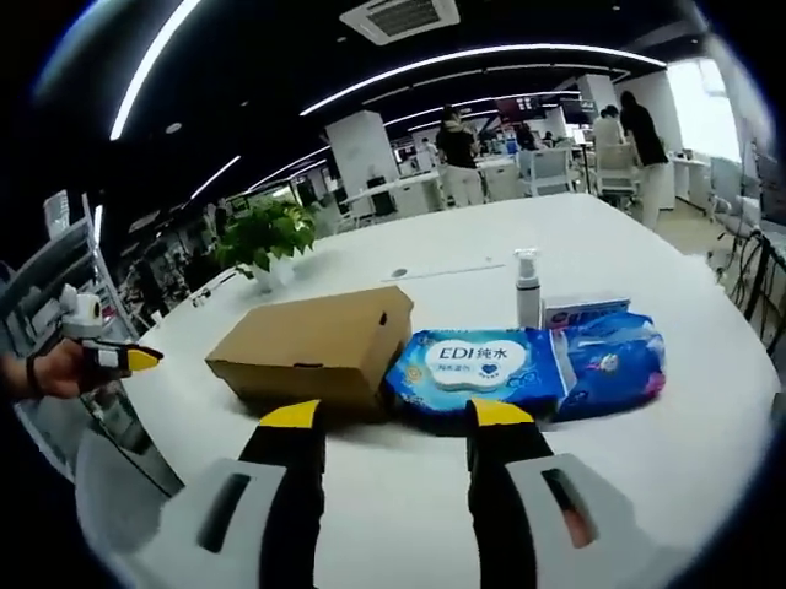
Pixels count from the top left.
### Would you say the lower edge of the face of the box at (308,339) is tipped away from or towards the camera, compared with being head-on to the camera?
Towards the camera.

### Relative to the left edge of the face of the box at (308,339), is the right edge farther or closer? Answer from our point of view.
Closer.

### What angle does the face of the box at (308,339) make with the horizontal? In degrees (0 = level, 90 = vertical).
0°.

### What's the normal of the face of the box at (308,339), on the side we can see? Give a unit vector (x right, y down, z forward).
x=-0.29, y=-0.84, z=-0.46

